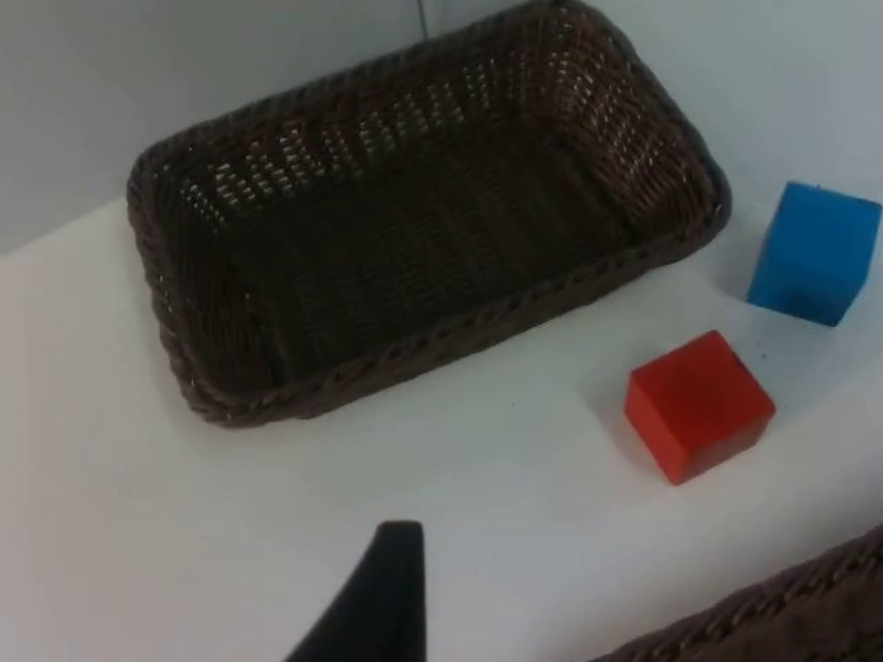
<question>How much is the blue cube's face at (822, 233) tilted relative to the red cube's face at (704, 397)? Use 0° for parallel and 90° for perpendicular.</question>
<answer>0°</answer>
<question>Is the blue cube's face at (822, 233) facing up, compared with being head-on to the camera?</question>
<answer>yes</answer>
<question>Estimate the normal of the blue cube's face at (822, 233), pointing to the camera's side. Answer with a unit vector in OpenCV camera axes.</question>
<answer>x=-0.13, y=-0.45, z=-0.88</answer>
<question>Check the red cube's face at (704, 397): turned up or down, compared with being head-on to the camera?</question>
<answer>up</answer>
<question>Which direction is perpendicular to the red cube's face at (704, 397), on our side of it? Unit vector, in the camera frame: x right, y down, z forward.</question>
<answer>x=-0.13, y=-0.46, z=-0.88</answer>
